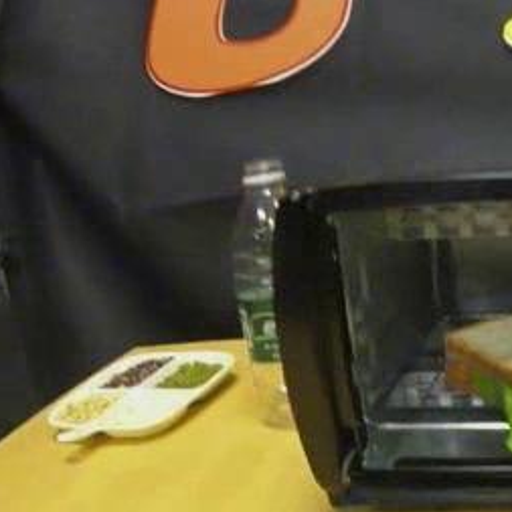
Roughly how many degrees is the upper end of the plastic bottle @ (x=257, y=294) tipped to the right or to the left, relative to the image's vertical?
3 degrees to the left
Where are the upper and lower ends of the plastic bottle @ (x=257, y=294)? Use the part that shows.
(x=256, y=160) and (x=271, y=428)
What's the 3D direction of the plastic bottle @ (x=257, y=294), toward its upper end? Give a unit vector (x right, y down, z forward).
(-0.07, -1.00, 0.03)
